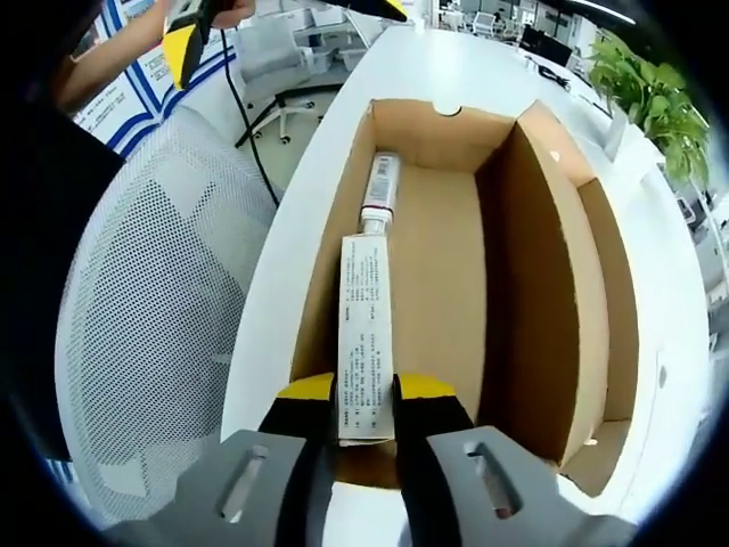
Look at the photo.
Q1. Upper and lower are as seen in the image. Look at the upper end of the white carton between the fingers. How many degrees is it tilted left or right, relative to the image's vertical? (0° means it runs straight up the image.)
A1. 1 deg left

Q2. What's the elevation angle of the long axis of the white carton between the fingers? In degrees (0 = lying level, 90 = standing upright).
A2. 9 deg

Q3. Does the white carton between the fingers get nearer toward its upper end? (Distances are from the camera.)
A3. no

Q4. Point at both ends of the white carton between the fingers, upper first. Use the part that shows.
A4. (364,235) and (368,445)

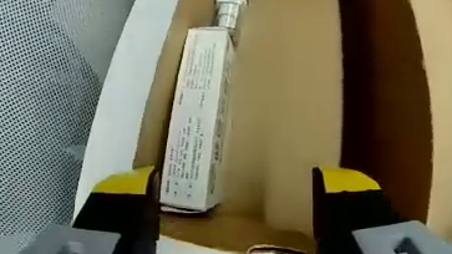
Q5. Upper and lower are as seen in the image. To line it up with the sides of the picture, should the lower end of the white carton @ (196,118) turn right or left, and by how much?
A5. turn it 7 deg right

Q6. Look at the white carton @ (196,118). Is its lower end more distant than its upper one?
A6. no

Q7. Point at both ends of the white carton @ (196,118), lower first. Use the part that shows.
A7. (186,210) and (209,26)

